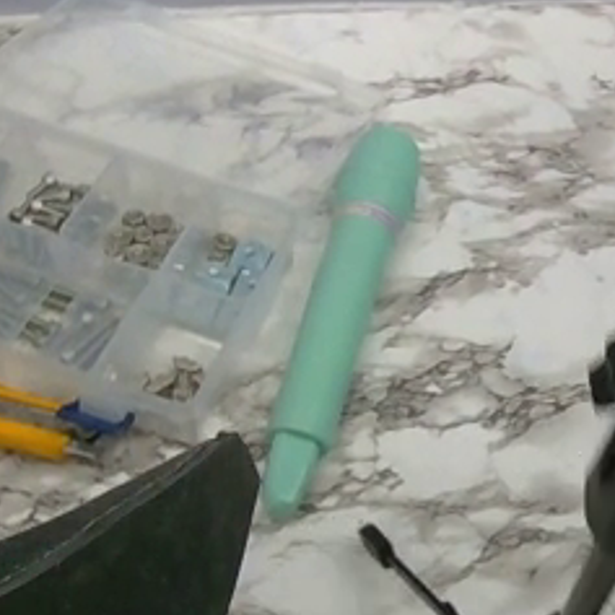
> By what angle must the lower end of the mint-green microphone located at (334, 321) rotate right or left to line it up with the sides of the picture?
Turn it right by 17 degrees.
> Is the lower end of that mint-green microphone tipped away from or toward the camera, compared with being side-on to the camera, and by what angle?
Toward the camera by 32 degrees.
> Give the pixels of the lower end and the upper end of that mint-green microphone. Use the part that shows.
(275, 518) and (393, 127)
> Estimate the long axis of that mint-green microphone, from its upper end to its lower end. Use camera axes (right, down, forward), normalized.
[-0.26, 0.82, -0.51]
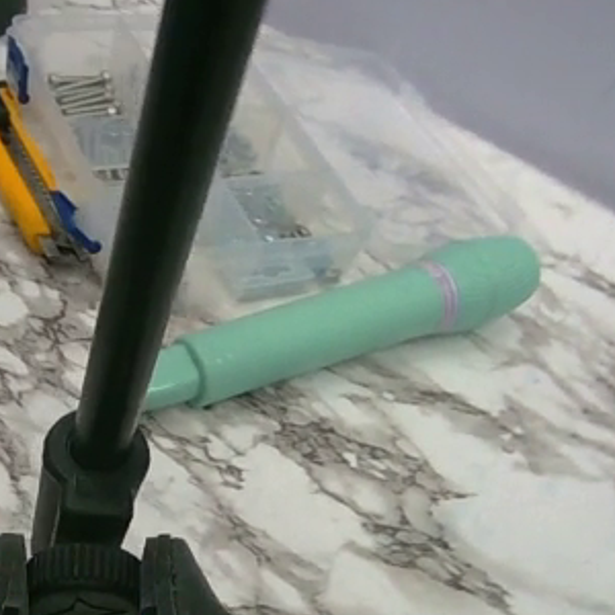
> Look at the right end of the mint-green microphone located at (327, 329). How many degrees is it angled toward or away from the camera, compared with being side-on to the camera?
Away from the camera by 38 degrees.
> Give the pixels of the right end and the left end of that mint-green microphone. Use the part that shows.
(539, 262) and (139, 388)
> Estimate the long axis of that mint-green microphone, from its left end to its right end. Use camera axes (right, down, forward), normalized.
[0.79, -0.23, 0.57]
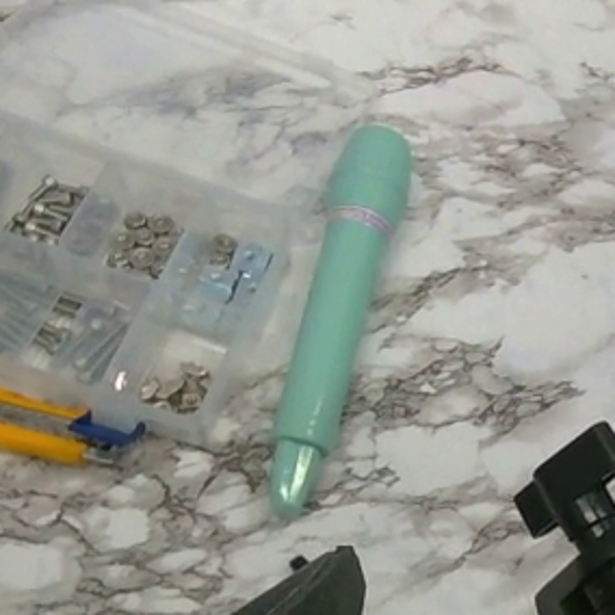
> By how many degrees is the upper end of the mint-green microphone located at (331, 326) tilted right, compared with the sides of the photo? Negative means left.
15
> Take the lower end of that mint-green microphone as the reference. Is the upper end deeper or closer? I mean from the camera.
Deeper.
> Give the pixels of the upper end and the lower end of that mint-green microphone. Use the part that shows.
(385, 127) and (281, 517)
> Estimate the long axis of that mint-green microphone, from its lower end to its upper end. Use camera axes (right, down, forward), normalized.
[0.25, -0.86, 0.44]
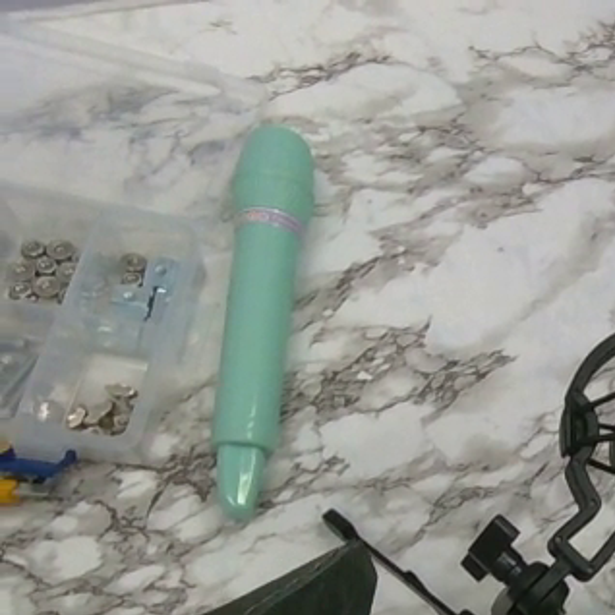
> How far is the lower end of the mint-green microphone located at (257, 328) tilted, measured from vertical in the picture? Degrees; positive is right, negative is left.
-7
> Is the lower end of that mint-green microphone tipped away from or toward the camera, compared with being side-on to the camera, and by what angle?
Toward the camera by 27 degrees.
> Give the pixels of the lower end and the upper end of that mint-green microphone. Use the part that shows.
(235, 519) and (281, 127)
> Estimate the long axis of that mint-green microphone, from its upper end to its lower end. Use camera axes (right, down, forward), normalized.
[-0.11, 0.88, -0.47]
